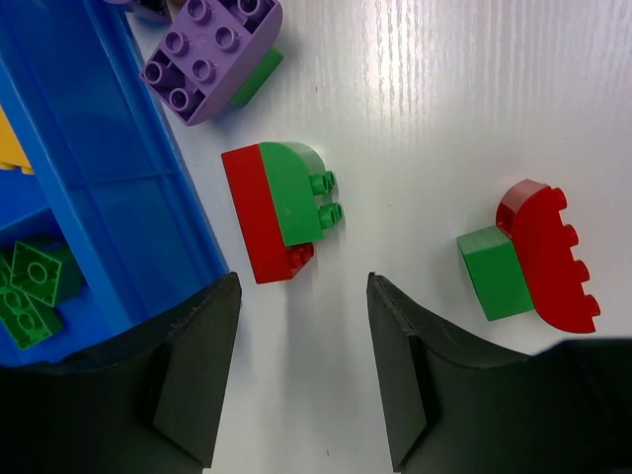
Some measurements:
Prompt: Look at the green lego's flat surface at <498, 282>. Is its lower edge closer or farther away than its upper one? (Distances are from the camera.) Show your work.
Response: Normal (right, down, forward): [-0.28, 0.25, -0.93]
Result: farther away

